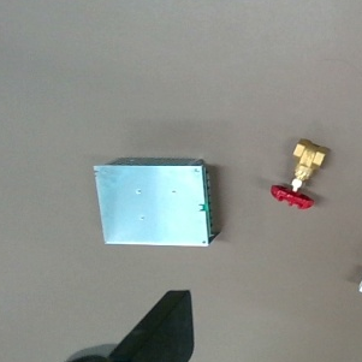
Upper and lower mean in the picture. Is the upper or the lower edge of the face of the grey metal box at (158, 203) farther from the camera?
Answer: the lower edge
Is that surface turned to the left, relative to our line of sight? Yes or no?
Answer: yes
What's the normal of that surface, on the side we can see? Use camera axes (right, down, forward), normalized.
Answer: x=-0.41, y=0.28, z=-0.87
